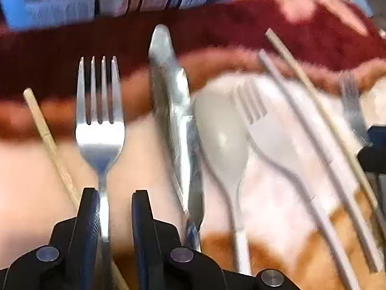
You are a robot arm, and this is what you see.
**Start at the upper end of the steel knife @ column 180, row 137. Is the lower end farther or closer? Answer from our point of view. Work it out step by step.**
Ends: lower column 199, row 249; upper column 155, row 26
Axis, upper to lower (right, down, forward): [0.20, 0.95, -0.26]
Result: closer

